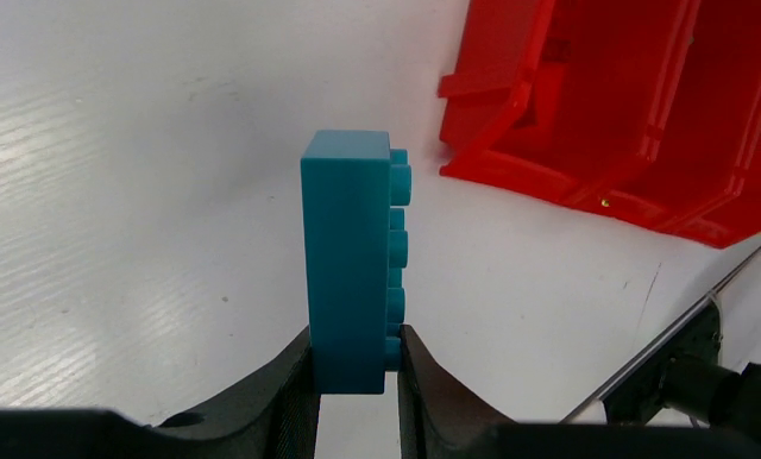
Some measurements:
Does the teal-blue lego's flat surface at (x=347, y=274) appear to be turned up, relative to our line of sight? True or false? false
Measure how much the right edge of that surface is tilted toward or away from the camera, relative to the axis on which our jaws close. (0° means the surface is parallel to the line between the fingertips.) away from the camera by 3 deg
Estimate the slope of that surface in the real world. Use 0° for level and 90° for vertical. 28 deg
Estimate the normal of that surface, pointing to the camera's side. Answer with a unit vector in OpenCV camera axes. x=0.05, y=0.36, z=-0.93
